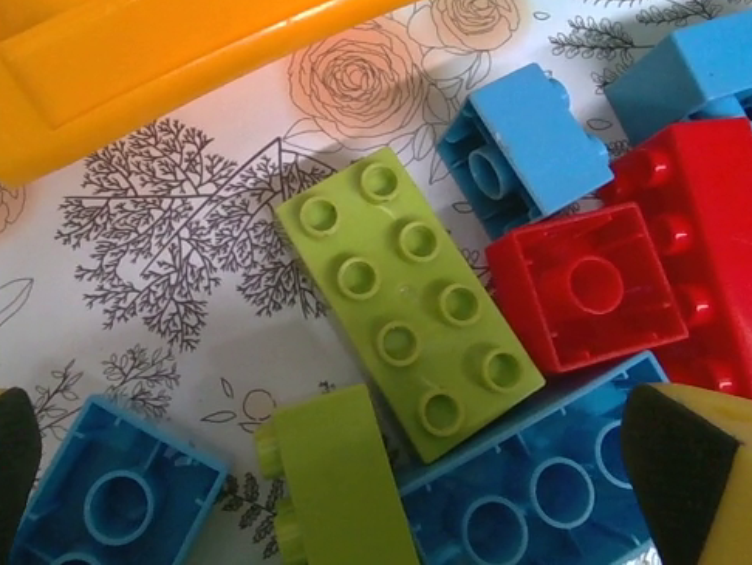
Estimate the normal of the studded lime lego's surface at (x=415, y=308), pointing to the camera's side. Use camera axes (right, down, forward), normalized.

[0.10, -0.15, -0.98]

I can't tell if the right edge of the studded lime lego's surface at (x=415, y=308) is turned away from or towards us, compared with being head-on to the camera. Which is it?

away

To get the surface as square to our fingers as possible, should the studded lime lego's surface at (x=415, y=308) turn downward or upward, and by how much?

turn it down by 43 deg

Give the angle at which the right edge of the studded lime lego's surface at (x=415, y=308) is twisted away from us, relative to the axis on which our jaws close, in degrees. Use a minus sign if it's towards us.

1

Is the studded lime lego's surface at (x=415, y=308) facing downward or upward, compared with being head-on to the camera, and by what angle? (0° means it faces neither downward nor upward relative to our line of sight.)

up by 6 deg

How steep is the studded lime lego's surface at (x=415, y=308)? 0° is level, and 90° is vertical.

3 deg

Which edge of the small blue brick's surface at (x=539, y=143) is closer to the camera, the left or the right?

left

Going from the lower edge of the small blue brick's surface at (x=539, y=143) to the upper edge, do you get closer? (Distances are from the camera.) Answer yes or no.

no

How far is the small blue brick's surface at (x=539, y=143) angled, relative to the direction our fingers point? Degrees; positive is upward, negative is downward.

43

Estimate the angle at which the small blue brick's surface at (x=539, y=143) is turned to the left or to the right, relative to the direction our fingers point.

right by 5 deg

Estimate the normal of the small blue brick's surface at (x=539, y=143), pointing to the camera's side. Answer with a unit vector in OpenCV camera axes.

[0.14, -0.16, -0.98]

